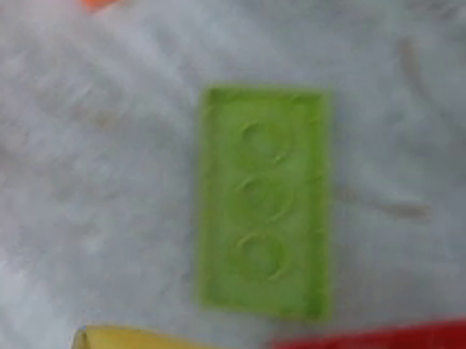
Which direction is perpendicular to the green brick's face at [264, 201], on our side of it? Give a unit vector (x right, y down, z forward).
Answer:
x=0.11, y=-0.17, z=-0.98
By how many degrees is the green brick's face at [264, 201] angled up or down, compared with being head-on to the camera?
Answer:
8° up
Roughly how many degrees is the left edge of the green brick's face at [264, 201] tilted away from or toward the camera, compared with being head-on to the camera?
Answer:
8° toward the camera
